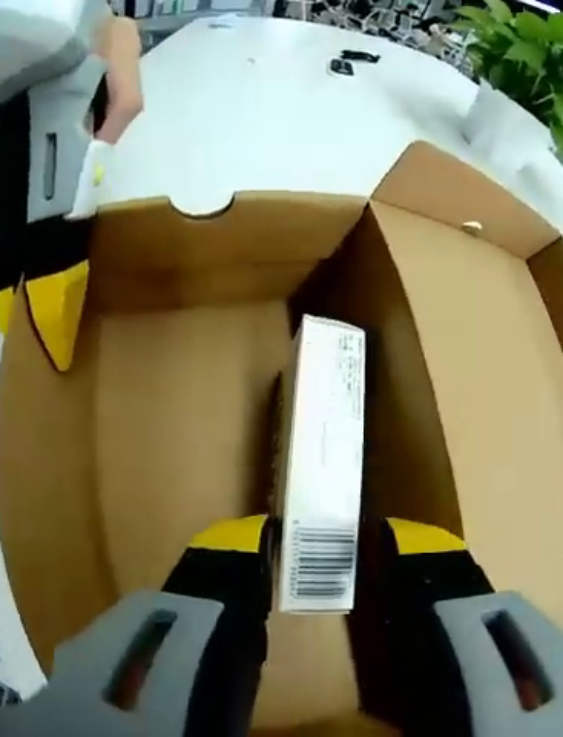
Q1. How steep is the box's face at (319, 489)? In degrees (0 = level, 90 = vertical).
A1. 2 degrees

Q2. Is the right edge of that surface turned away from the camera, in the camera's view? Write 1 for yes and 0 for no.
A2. 1

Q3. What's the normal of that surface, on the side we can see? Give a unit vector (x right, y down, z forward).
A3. (0.18, -0.36, -0.92)

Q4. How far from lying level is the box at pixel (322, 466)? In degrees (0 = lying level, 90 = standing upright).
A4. 1 degree

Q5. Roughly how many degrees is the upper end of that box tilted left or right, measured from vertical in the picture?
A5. 3 degrees right

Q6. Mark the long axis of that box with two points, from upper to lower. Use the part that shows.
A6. (329, 316) and (314, 614)

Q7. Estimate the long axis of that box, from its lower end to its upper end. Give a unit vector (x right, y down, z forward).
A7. (0.09, -0.92, 0.38)

